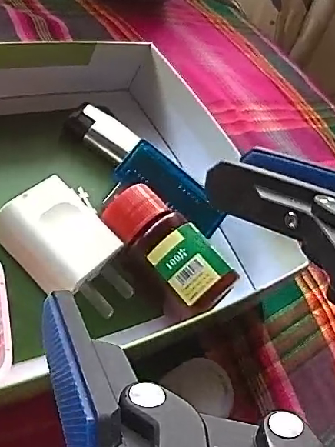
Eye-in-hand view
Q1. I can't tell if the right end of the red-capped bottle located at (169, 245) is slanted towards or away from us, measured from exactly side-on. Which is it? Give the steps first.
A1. Ends: right (221, 298); left (115, 194)
Axis, left to right (right, down, forward): (0.70, 0.64, -0.31)
Result: towards us

